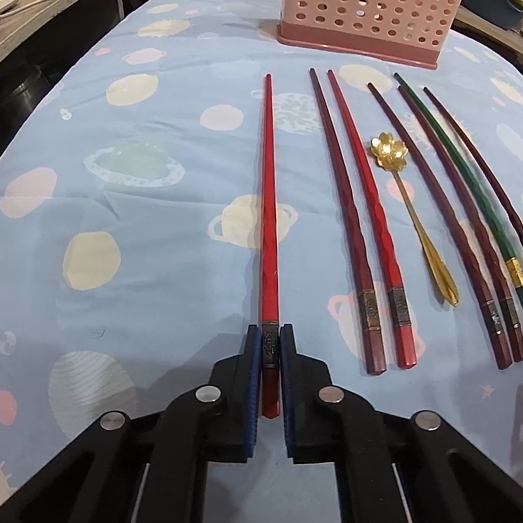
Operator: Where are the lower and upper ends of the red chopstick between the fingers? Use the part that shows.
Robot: (270,418) and (268,74)
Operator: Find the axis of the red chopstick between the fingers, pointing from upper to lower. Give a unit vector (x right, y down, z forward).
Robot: x=-0.01, y=0.87, z=-0.49
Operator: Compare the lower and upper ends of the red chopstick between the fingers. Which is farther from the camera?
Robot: upper
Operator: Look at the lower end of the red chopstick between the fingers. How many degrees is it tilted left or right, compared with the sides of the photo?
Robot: 0 deg
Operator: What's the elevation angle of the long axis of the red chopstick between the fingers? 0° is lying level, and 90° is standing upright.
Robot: 3 deg
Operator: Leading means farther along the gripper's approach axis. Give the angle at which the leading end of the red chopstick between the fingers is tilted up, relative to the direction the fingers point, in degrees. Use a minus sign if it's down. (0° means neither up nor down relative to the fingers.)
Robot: 44
